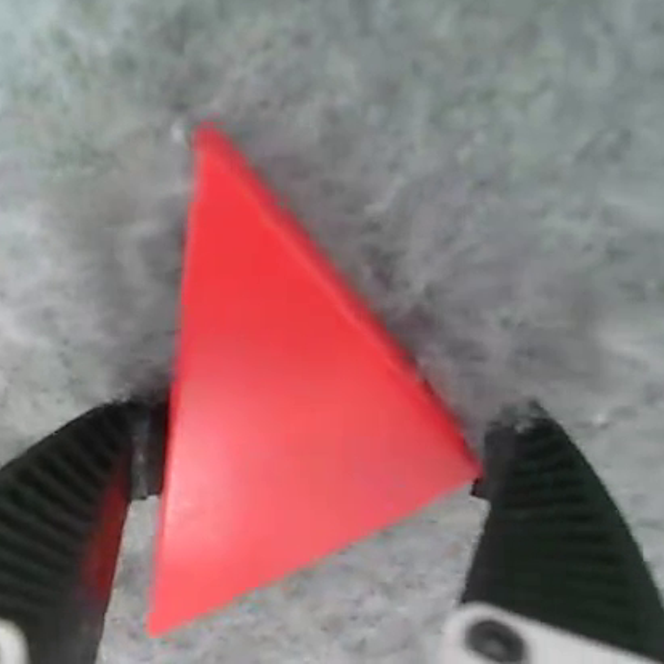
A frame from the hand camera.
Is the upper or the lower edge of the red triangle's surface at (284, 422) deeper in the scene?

the lower edge

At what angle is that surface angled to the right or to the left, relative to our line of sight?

to the right by 4°

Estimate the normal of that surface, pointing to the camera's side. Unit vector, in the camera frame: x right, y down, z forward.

x=0.11, y=0.54, z=-0.83

